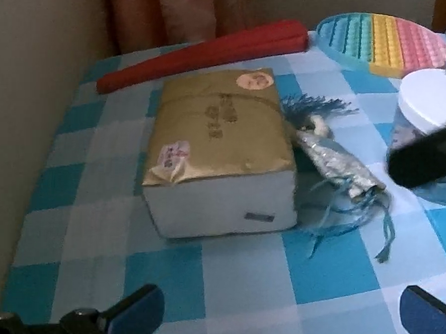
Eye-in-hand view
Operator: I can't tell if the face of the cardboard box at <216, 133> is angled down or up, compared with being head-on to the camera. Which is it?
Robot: Up.
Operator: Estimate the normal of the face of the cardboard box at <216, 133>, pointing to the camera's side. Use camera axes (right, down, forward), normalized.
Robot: x=-0.10, y=-0.73, z=-0.68
